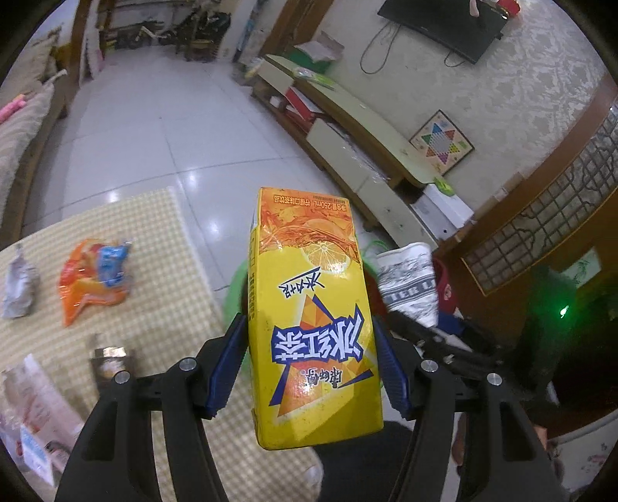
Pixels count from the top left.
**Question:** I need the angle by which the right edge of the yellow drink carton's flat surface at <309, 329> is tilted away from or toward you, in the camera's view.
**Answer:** 15 degrees away from me.

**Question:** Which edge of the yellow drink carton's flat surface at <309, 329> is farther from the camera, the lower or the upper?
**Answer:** The upper edge.

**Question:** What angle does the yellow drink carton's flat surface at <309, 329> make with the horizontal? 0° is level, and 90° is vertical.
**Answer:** 13 degrees.

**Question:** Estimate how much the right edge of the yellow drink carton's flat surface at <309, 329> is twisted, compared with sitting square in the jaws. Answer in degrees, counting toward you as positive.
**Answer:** -13

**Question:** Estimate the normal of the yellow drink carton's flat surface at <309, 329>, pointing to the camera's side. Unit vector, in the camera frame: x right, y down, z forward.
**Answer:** (0.25, -0.46, -0.85)

